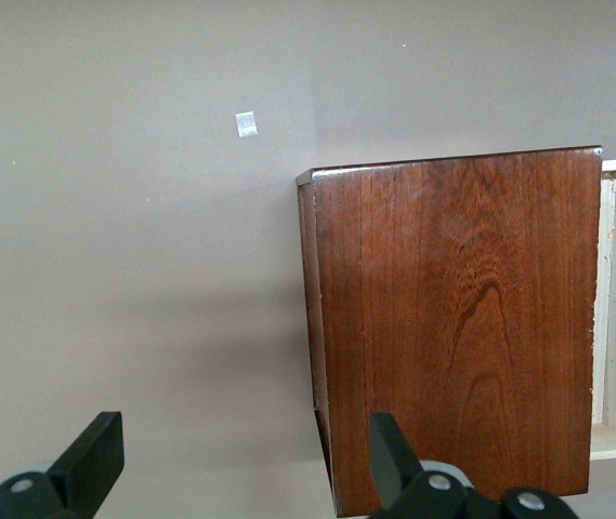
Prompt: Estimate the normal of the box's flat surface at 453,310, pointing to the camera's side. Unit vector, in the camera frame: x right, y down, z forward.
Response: x=0.11, y=0.15, z=-0.98

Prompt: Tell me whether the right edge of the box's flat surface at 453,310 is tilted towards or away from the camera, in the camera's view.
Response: Away from the camera.

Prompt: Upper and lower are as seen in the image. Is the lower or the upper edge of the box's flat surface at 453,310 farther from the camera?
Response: The lower edge.

